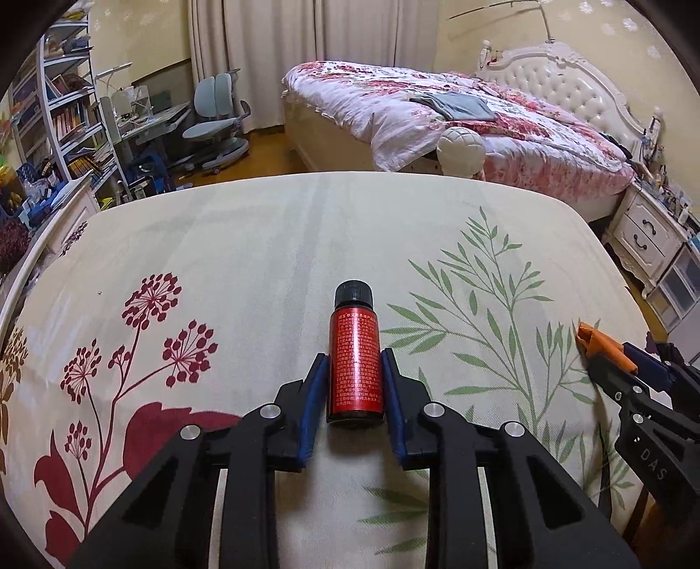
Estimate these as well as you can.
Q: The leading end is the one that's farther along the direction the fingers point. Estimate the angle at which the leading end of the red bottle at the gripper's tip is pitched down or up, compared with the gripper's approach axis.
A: Up by 30°.
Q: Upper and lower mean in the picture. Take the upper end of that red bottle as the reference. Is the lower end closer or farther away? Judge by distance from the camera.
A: Closer.
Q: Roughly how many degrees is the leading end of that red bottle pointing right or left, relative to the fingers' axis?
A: 0°.
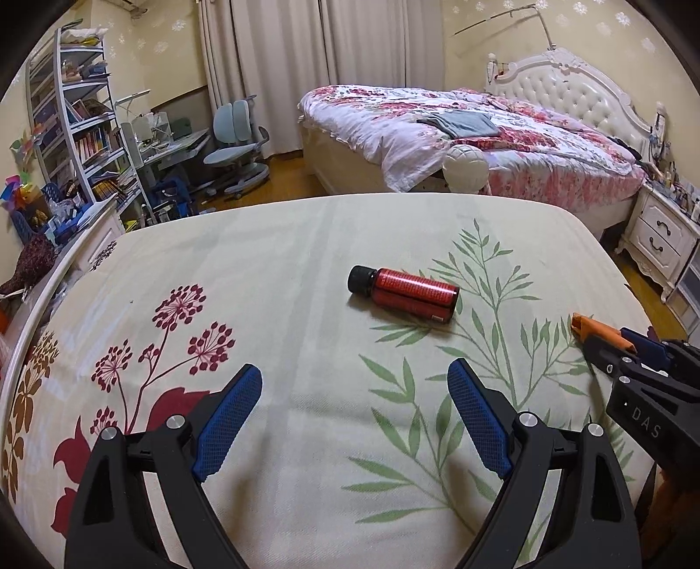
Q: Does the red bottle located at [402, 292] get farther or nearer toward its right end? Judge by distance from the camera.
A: Nearer.
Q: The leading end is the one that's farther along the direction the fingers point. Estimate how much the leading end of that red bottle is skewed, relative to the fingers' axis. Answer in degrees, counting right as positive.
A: -62
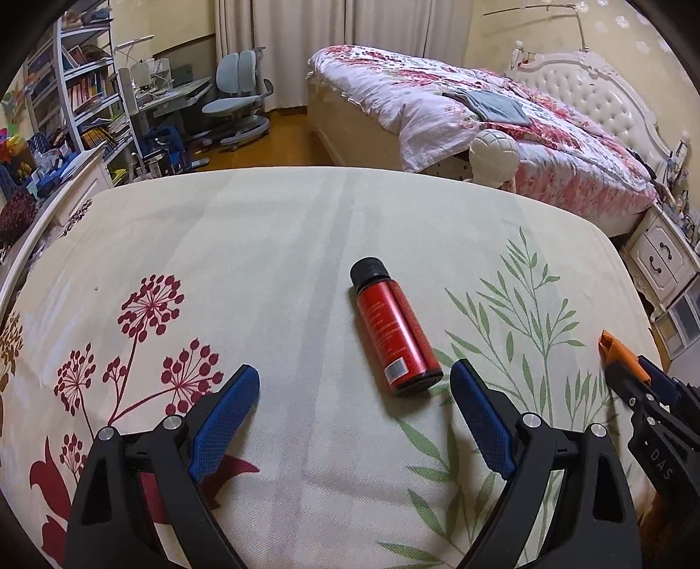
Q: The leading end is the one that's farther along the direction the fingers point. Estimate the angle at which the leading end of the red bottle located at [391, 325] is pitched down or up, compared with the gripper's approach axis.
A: Up by 38°.
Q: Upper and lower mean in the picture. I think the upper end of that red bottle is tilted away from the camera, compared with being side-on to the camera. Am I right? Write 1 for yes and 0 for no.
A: 1
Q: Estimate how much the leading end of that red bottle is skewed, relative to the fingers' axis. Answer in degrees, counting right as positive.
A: -19
